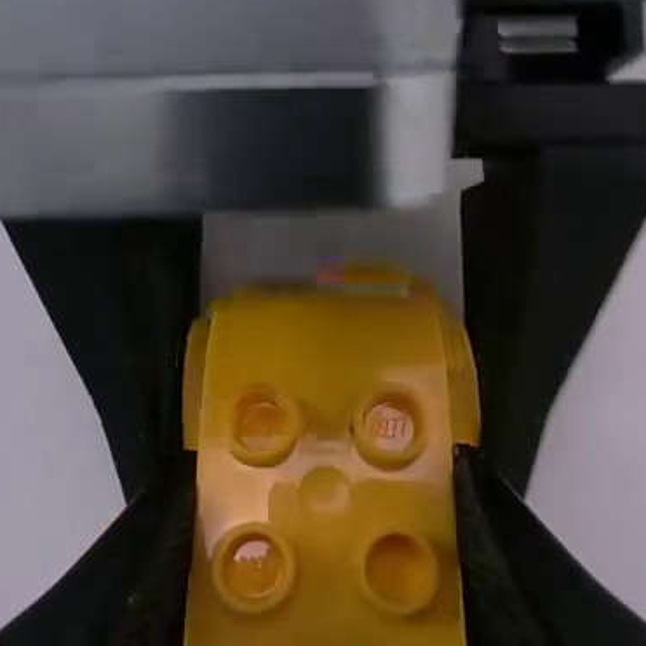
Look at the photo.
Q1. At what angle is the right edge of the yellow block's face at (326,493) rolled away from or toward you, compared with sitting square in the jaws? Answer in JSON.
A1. {"direction": "away", "degrees": 2}

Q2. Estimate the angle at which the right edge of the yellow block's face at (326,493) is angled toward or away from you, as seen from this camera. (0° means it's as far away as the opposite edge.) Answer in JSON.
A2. {"direction": "away", "degrees": 2}

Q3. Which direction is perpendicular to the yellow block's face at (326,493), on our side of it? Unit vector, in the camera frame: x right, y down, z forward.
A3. [0.02, -0.28, -0.96]

